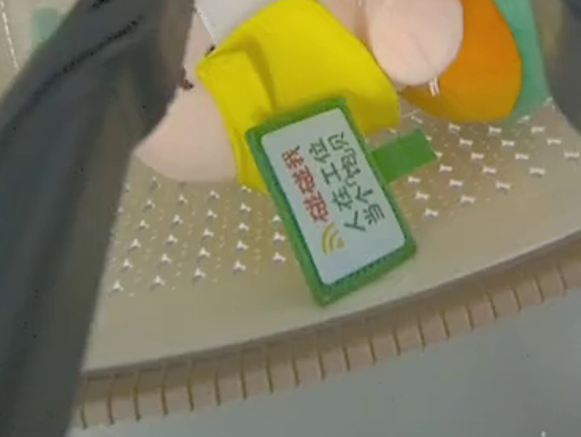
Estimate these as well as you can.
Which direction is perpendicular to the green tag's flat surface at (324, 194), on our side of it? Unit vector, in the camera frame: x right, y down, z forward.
[0.24, -0.35, -0.91]
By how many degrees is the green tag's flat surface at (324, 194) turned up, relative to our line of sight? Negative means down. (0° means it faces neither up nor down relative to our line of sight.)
23
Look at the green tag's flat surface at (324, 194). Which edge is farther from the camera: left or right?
The right edge.
